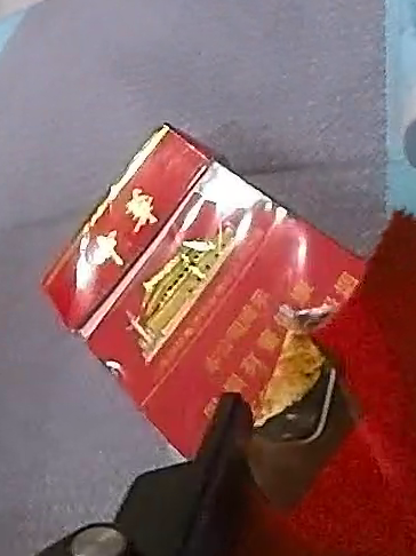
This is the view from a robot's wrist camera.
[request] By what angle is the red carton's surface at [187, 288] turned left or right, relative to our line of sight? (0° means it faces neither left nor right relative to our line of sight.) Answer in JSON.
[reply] {"direction": "left", "degrees": 37}
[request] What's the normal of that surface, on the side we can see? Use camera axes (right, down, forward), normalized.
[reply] [-0.54, -0.34, -0.77]
